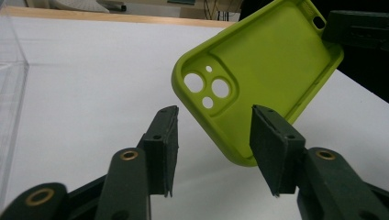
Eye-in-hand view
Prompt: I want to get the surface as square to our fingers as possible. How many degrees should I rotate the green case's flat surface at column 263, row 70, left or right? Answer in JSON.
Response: {"turn": "left", "degrees": 25}

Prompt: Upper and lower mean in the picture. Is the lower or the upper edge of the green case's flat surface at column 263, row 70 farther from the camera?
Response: upper

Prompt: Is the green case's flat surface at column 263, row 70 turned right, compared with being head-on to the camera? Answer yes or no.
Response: yes

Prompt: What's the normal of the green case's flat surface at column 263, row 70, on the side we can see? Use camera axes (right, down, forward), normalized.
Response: [0.36, -0.26, -0.90]

